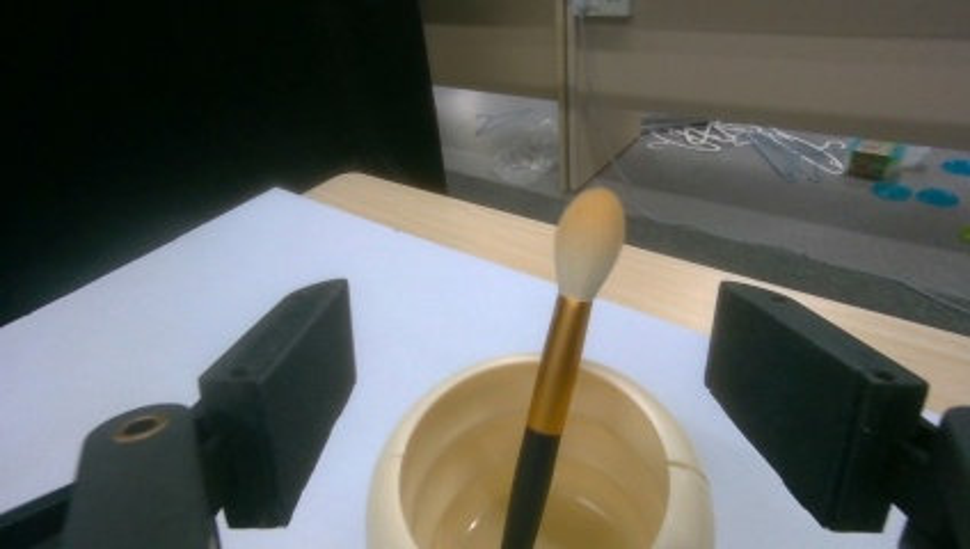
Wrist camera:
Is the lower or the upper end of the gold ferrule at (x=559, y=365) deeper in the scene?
the lower end
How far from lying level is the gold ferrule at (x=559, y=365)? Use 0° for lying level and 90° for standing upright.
56 degrees
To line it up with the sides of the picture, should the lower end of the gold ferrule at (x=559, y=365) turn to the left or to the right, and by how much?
turn it to the right by 15 degrees
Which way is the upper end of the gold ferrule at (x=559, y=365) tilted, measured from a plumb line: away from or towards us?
away from us
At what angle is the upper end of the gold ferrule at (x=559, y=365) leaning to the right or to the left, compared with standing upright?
to the right by 17 degrees
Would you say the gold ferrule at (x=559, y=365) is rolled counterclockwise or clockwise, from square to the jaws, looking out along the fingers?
clockwise
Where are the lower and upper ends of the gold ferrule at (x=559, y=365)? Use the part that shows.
(x=542, y=433) and (x=576, y=299)
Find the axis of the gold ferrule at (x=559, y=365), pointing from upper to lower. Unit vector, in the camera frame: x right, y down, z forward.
(-0.22, 0.96, 0.14)
